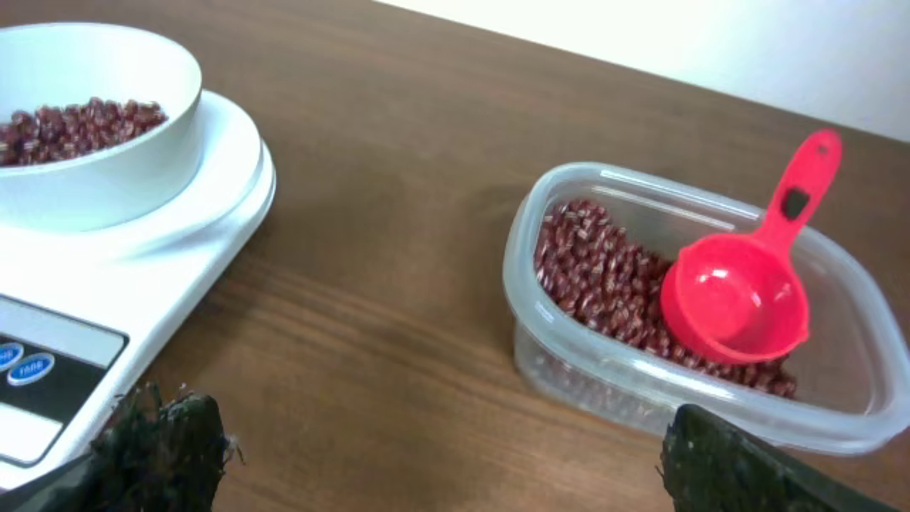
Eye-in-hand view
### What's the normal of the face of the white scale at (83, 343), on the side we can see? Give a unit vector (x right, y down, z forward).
x=0.16, y=-0.58, z=-0.80

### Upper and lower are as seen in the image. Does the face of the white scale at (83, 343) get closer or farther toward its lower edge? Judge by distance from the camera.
Closer

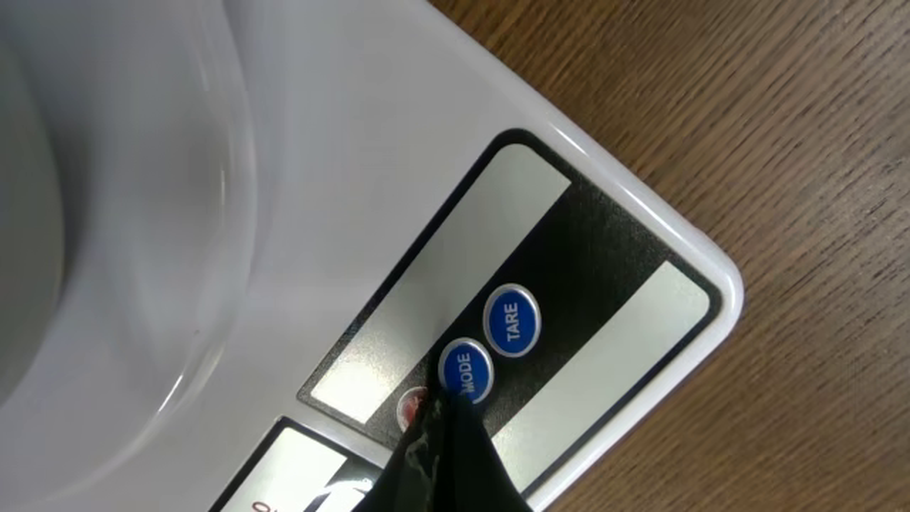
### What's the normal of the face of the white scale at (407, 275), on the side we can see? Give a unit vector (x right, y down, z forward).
x=0.01, y=0.32, z=-0.95

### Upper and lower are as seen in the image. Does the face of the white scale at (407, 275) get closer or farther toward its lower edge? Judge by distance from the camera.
Farther

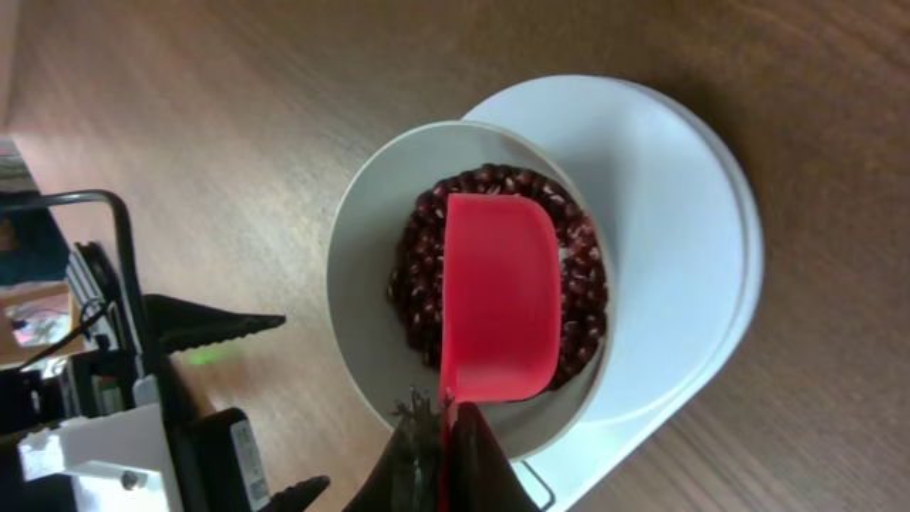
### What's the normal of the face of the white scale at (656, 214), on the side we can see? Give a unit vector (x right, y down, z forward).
x=-0.52, y=0.05, z=-0.86

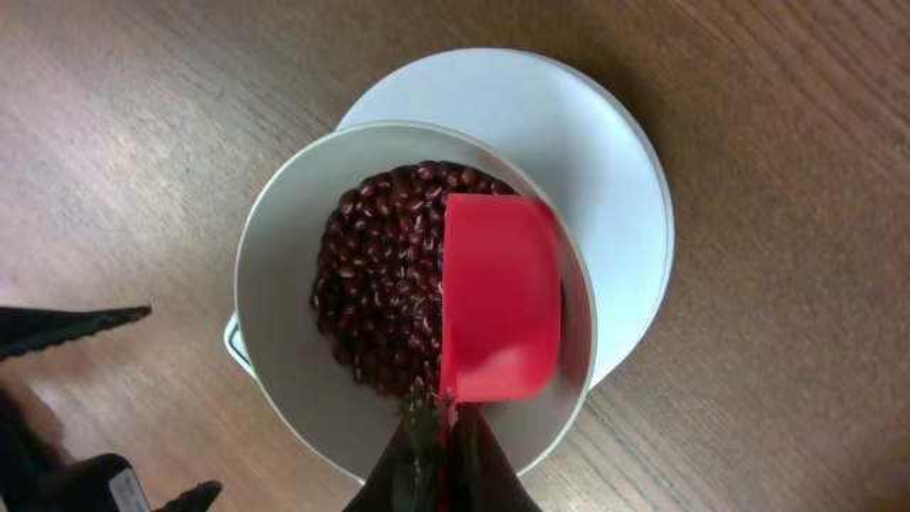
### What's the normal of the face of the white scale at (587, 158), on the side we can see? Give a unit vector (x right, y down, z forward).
x=-0.28, y=0.18, z=-0.94

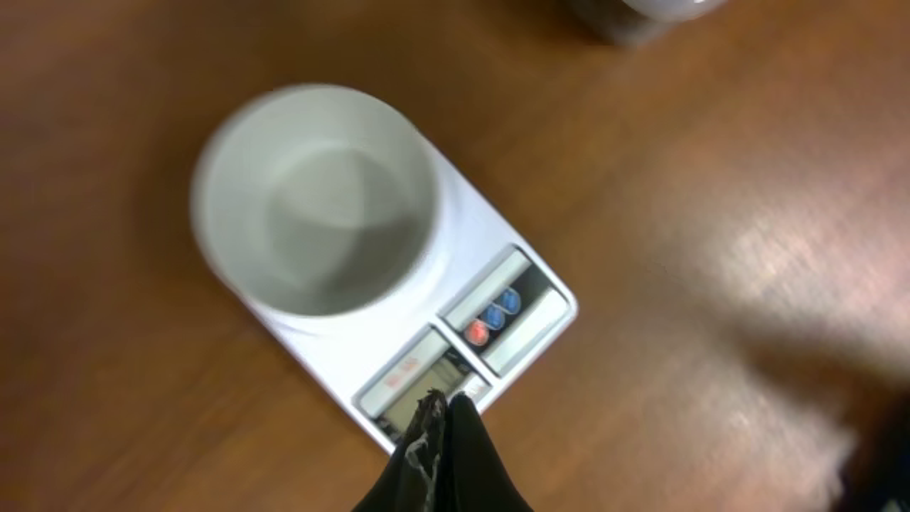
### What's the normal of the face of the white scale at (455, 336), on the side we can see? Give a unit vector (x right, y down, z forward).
x=0.13, y=-0.06, z=-0.99

